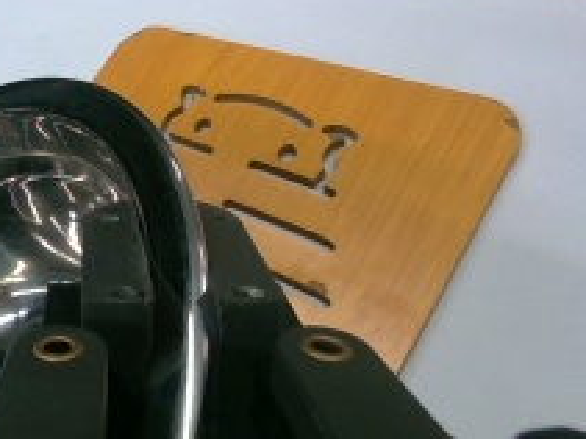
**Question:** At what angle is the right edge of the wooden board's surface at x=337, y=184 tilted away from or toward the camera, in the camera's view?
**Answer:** 8 deg toward

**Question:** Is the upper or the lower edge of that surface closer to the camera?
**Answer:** lower

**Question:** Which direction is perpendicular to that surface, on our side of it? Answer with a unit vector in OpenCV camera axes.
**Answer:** (-0.17, -0.46, -0.87)

